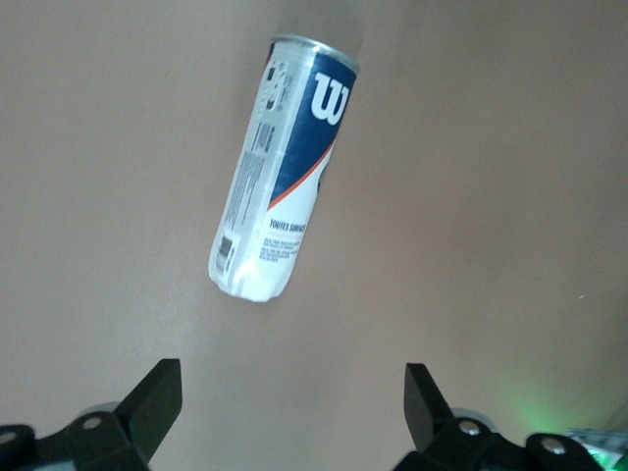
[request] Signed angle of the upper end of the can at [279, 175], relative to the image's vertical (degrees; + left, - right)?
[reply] -17
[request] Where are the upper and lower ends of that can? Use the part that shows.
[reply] [320, 41] and [242, 298]
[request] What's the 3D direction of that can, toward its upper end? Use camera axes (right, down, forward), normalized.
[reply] [0.31, -0.93, -0.21]
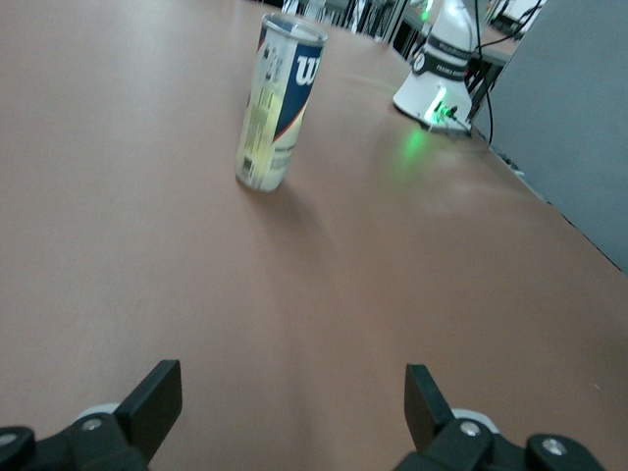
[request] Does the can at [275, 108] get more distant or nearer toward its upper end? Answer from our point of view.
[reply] nearer
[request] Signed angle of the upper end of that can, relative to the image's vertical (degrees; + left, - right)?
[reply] -13
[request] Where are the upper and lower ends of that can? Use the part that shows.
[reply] [296, 17] and [256, 189]
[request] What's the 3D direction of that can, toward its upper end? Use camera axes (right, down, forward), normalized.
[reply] [0.28, -0.74, -0.62]
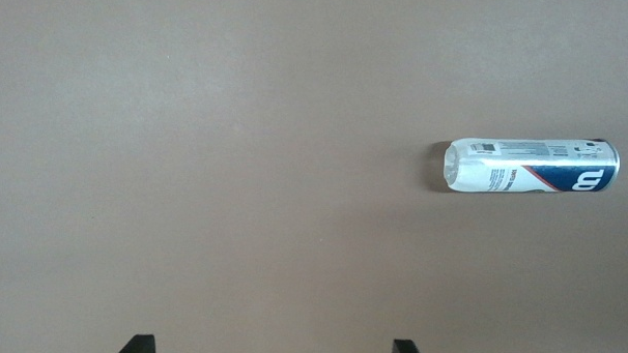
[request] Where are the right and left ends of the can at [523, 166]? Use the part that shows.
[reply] [619, 163] and [444, 168]
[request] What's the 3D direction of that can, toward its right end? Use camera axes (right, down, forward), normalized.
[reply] [1.00, -0.03, 0.03]
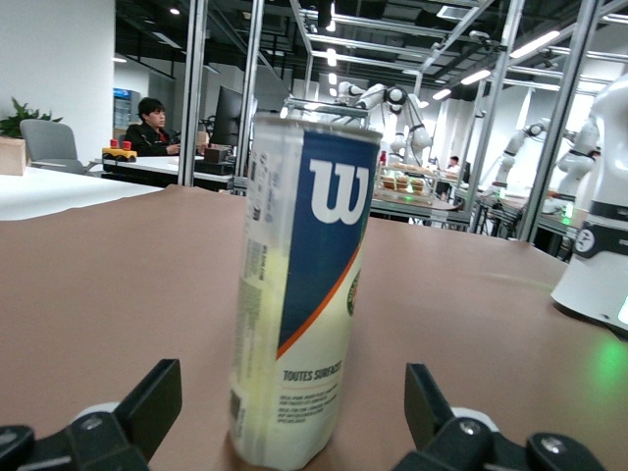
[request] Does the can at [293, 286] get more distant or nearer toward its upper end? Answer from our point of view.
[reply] nearer
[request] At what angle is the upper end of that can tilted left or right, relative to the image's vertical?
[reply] 5° right
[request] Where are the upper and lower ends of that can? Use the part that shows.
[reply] [308, 121] and [277, 470]
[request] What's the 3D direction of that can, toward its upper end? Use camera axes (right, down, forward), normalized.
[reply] [0.10, -0.98, -0.19]
